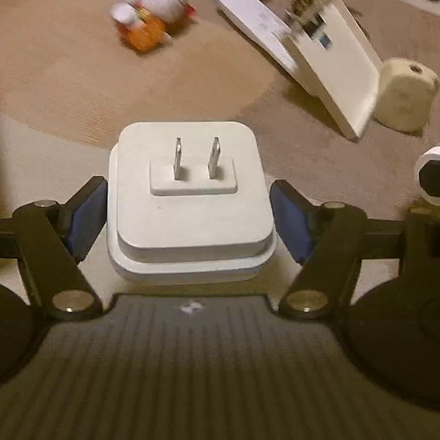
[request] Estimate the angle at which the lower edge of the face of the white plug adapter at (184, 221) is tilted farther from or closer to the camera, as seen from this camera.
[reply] 30 degrees closer.
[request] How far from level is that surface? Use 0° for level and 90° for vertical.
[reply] 1 degree.
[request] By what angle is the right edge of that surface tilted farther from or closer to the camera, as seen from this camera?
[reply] 2 degrees farther.
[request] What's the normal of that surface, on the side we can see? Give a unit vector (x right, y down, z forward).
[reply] [0.10, -0.50, -0.86]
